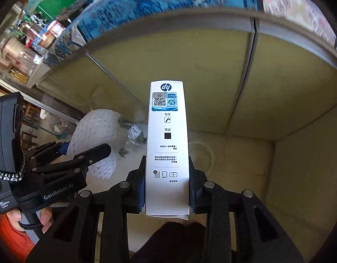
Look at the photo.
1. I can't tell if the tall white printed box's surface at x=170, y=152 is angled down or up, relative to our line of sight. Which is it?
Up.
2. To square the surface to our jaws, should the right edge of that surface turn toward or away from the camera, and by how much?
Turn it 1 degree away from the camera.
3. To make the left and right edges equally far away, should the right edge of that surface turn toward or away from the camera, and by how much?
Turn it 2 degrees toward the camera.
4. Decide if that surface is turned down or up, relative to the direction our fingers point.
Up.
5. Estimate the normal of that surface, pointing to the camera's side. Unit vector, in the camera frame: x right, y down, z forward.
[0.02, -0.36, -0.93]
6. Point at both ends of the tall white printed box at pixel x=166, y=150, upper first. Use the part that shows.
x=166, y=80 and x=167, y=220
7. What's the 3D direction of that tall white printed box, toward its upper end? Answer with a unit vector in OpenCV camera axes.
[-0.01, -0.94, 0.35]
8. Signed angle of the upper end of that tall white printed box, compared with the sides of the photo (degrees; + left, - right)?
0
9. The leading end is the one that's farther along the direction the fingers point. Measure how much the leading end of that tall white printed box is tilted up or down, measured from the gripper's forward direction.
53 degrees up.
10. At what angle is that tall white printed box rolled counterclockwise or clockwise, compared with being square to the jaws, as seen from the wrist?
0 degrees.
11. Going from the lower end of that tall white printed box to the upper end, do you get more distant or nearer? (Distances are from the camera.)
More distant.
